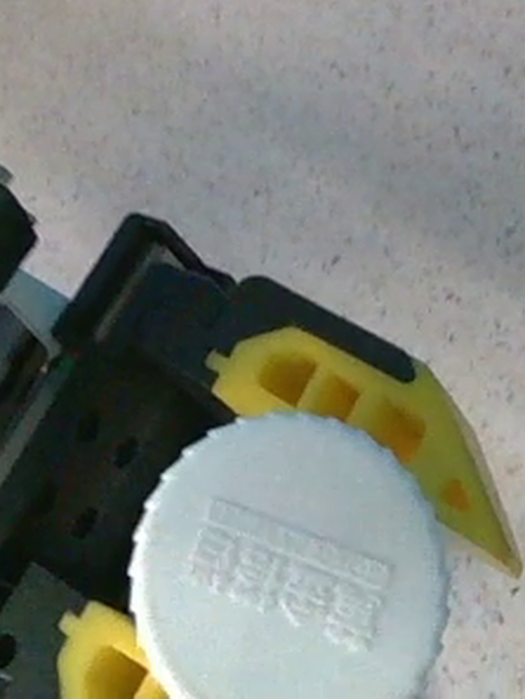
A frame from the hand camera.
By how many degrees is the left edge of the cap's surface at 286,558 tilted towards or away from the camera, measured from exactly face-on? 0°
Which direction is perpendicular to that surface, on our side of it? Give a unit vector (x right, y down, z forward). (-0.02, -0.21, -0.98)
